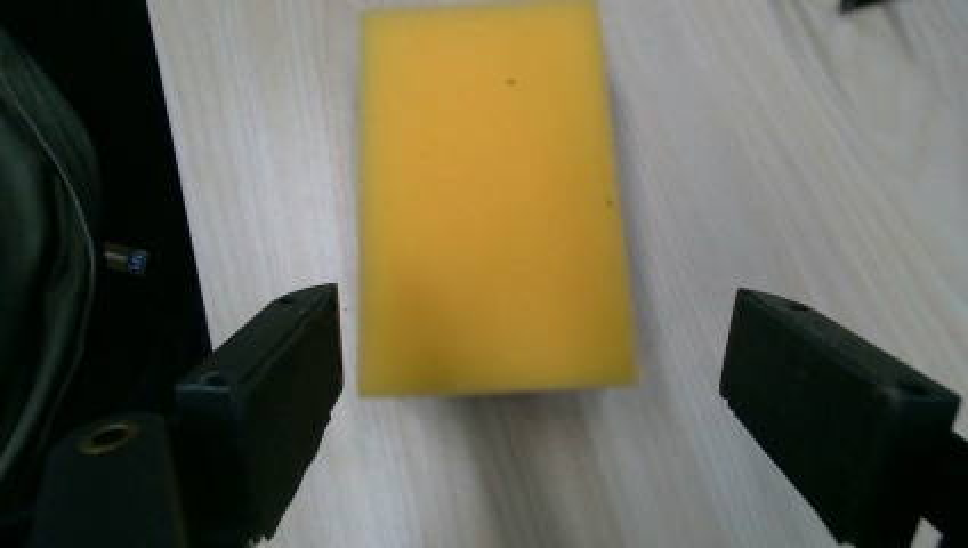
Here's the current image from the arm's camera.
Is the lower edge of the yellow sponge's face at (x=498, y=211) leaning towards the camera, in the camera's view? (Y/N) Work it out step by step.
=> Normal (right, down, forward): [-0.04, -0.20, -0.98]
Result: Y
